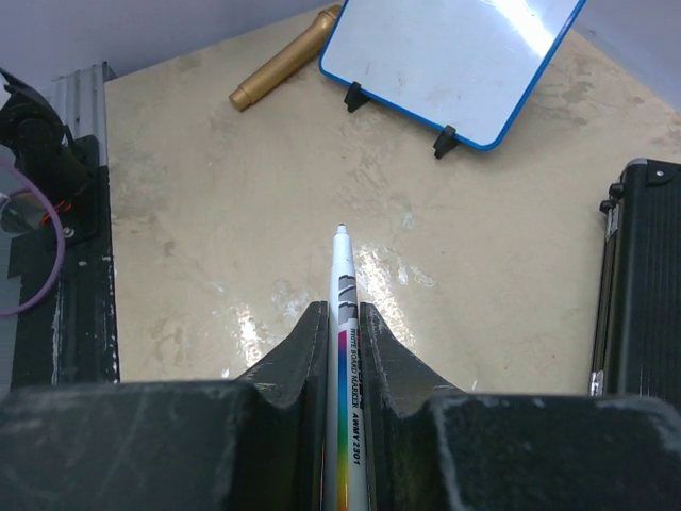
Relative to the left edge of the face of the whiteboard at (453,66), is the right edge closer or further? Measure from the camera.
closer
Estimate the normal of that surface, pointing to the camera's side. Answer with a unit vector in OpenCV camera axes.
(-0.55, -0.04, -0.83)
